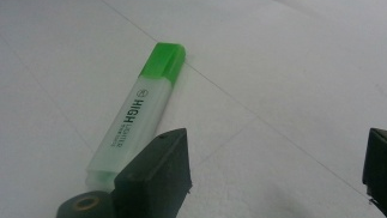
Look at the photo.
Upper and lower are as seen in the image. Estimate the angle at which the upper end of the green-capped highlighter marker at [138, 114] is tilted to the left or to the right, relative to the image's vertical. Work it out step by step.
Ends: upper [176, 43]; lower [96, 191]
Result: right by 29 degrees
